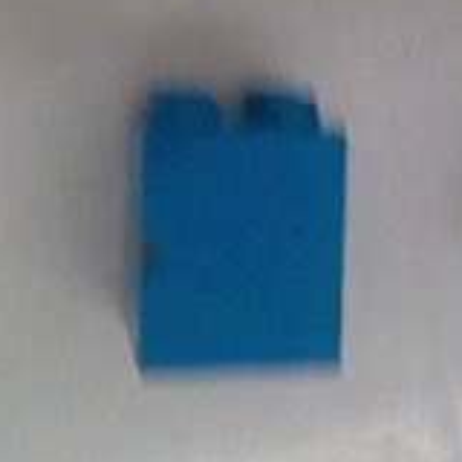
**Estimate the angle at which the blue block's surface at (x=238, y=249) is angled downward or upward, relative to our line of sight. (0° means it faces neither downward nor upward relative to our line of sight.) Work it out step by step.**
Normal (right, down, forward): (0.15, 0.18, -0.97)
Result: 11 degrees down

